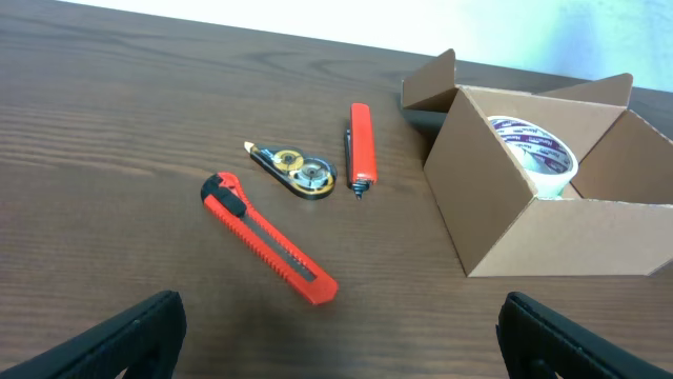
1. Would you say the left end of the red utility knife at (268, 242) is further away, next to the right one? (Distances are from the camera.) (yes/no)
yes
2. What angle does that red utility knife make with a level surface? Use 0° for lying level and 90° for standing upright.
1 deg
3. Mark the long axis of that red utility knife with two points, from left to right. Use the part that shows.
(204, 182) and (331, 299)
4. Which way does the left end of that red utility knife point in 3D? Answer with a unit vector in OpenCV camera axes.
[-0.75, -0.57, 0.35]
